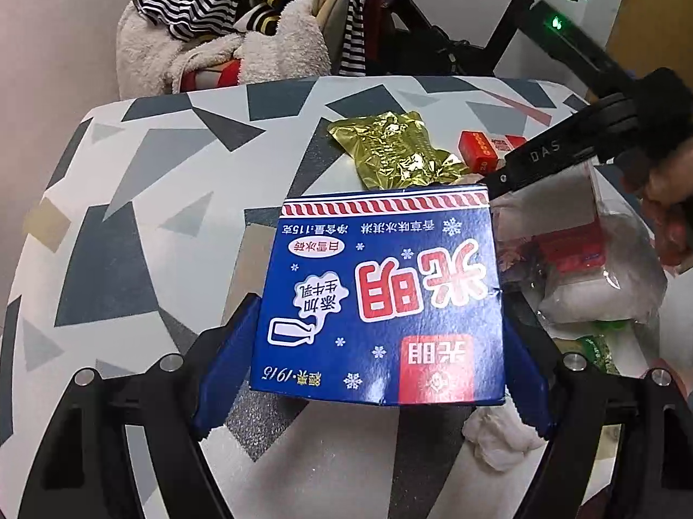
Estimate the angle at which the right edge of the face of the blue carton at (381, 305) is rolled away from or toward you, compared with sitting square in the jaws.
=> 10 deg toward
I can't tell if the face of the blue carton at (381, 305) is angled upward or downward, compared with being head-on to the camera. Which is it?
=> up
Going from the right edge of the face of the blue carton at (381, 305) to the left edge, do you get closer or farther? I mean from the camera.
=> farther
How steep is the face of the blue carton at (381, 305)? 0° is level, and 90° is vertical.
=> 19 deg
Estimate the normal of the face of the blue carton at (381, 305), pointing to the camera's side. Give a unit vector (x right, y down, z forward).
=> [-0.23, -0.42, -0.88]
